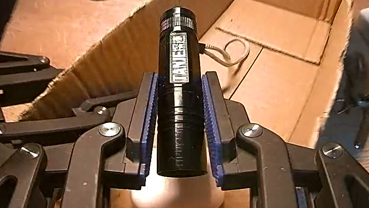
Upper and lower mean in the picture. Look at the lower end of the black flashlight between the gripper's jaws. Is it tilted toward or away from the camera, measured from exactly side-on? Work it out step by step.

Ends: lower 180,176; upper 179,7
Axis, upper to lower (right, down, forward): [0.01, 0.92, -0.40]
Result: Toward.

